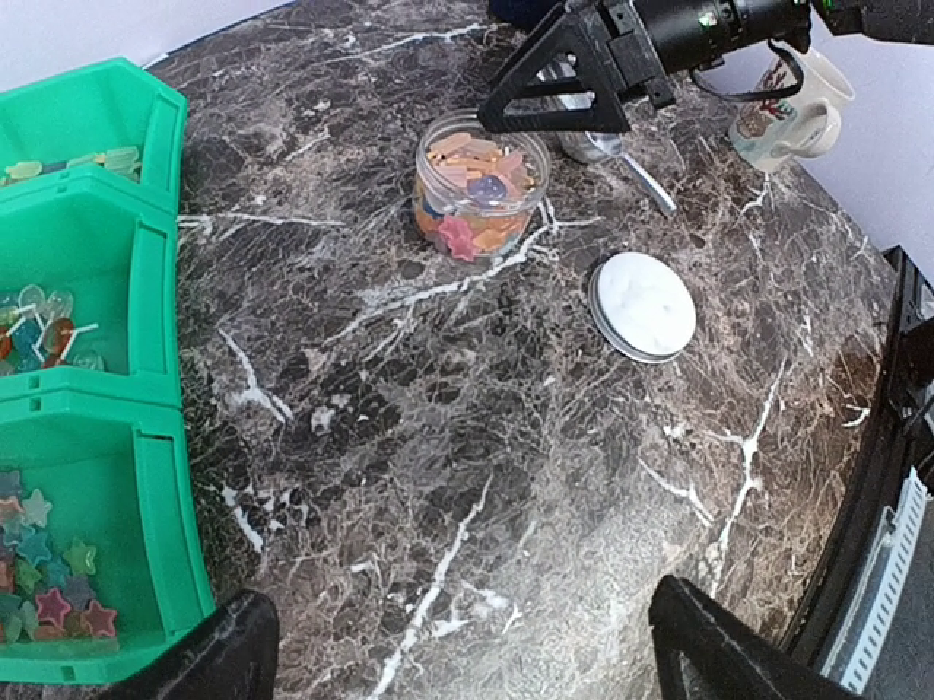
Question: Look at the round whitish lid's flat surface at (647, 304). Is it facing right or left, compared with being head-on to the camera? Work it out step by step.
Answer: Normal (right, down, forward): (0.21, -0.38, -0.90)
Result: right

